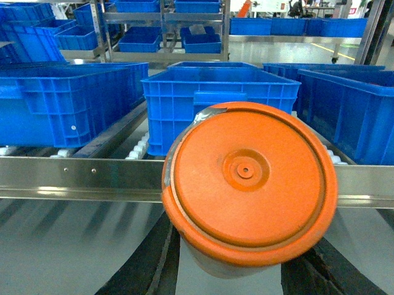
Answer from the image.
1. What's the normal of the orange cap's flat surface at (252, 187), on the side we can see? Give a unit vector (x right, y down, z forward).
[-0.04, -0.26, -0.96]
